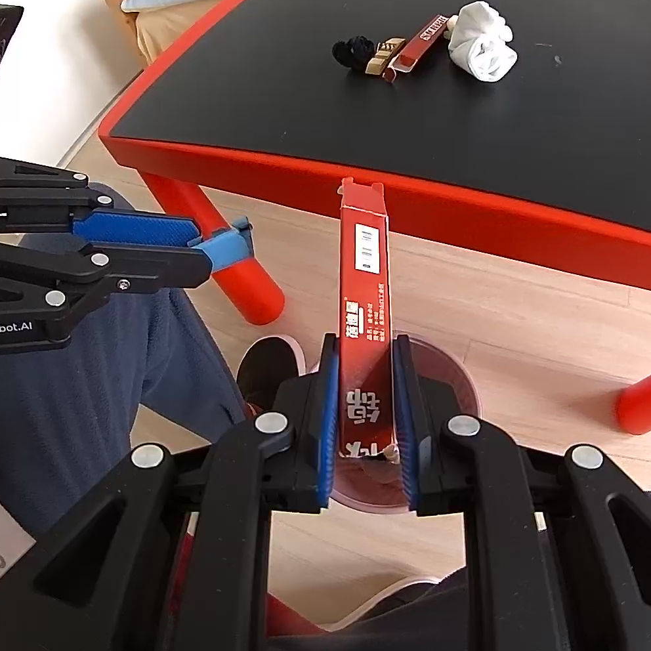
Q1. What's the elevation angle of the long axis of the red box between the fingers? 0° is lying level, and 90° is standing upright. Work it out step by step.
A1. Ends: lower 363,457; upper 366,178
Axis, upper to lower (right, down, forward): x=-0.05, y=0.94, z=-0.35
Up: x=-0.25, y=-0.36, z=-0.90
Result: 1°

